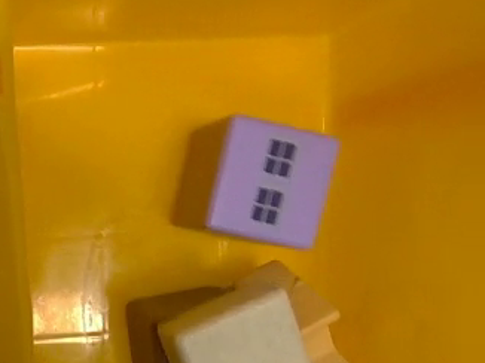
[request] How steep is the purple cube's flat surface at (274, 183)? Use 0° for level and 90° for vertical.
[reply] 18 degrees.
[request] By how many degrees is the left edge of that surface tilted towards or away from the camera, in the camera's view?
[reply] 28 degrees towards the camera.
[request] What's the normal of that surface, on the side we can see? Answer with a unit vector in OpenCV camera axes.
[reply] x=0.43, y=-0.01, z=-0.90
